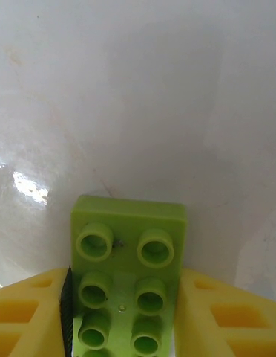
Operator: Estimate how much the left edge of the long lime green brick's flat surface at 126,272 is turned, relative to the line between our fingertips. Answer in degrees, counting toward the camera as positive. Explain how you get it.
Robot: Normal (right, down, forward): [-0.05, 0.30, -0.95]
Line between the fingertips: [1.00, 0.01, 0.06]
Result: -6
